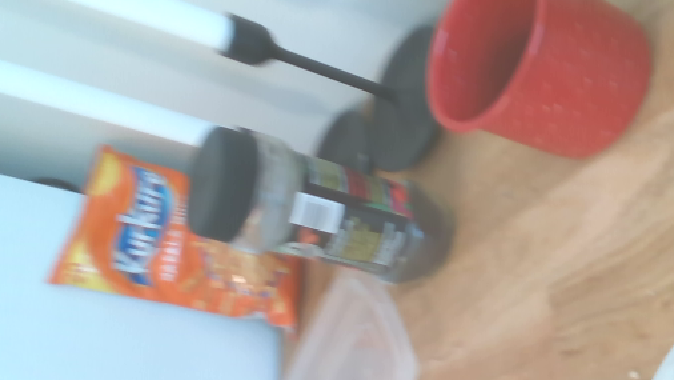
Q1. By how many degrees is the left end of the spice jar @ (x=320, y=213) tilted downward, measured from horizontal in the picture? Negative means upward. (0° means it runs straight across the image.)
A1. -17

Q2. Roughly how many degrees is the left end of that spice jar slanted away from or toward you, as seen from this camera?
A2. Toward by 27 deg.

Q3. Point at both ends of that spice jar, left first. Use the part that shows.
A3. (x=189, y=172) and (x=448, y=253)

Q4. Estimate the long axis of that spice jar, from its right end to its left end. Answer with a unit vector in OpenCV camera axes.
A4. (-0.85, -0.28, -0.45)

